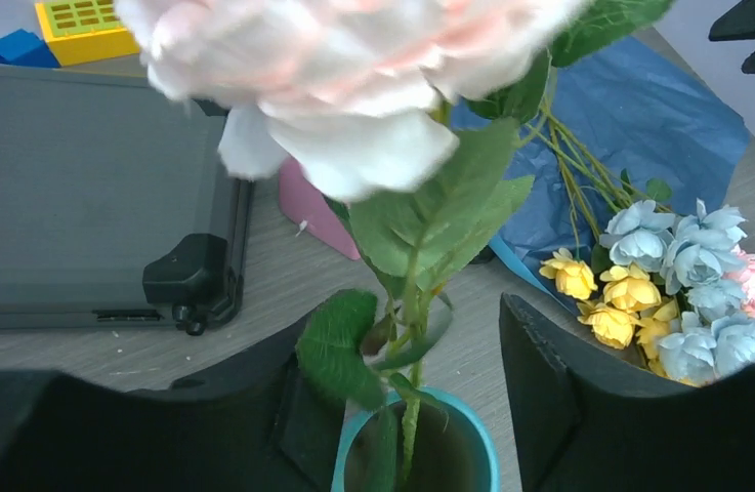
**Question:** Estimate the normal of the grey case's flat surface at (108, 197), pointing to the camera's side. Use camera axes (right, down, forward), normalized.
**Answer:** (0.07, -0.42, -0.90)

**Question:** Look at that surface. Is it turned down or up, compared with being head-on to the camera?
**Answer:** up

